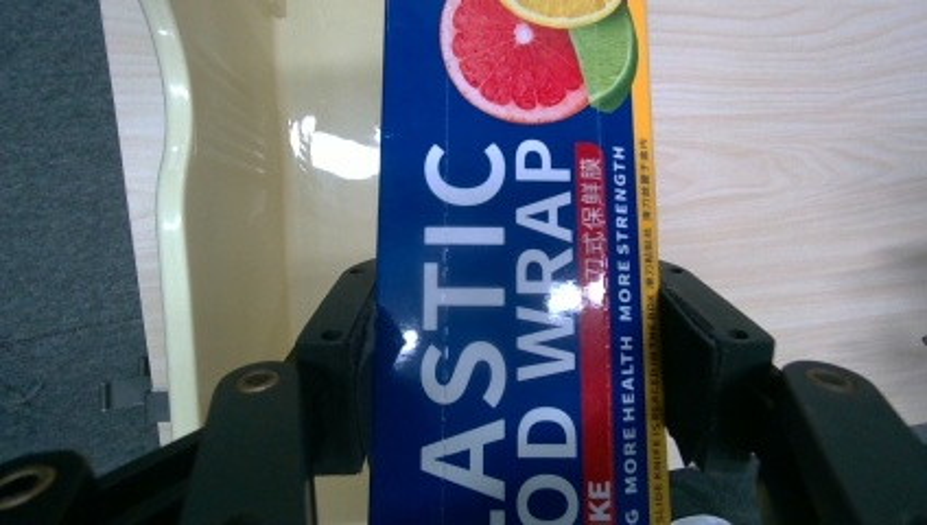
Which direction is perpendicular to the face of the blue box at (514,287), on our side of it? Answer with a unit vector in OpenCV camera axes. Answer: (0.04, -0.14, -0.99)
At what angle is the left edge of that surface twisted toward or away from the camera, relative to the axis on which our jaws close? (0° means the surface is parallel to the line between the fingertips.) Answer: Toward by 2 degrees.
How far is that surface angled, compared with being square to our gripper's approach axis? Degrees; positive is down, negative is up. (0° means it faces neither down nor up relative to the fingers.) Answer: -26
